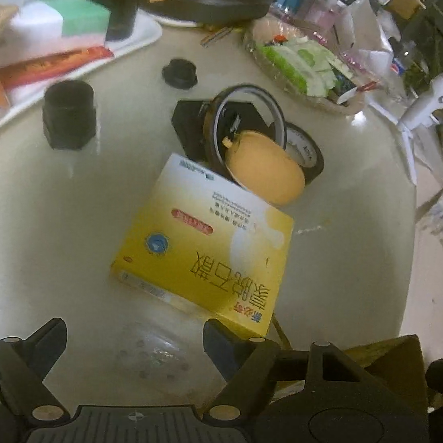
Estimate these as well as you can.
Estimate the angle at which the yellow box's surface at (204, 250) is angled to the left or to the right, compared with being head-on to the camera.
Right by 23 deg.
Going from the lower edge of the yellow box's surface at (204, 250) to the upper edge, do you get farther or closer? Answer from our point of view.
Farther.
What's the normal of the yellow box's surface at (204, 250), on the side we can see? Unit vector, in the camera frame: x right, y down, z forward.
(0.41, -0.43, -0.81)
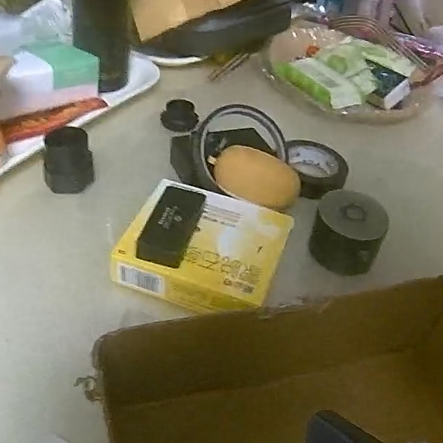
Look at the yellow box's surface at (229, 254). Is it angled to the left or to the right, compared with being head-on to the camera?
Right.
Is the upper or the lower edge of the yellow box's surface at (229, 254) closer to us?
Lower.
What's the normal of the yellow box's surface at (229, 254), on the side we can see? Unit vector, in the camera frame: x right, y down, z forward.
(0.13, -0.75, -0.65)
